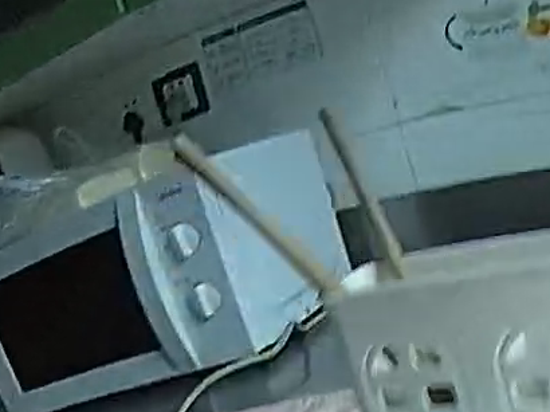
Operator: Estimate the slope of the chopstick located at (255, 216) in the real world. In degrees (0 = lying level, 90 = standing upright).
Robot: 64 degrees
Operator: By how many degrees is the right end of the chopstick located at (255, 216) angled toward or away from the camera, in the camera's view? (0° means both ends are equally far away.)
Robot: 1 degree away
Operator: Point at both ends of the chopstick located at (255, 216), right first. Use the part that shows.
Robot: (337, 295) and (172, 140)
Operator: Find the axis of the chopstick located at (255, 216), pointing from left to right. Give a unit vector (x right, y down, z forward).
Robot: x=0.70, y=0.71, z=0.02
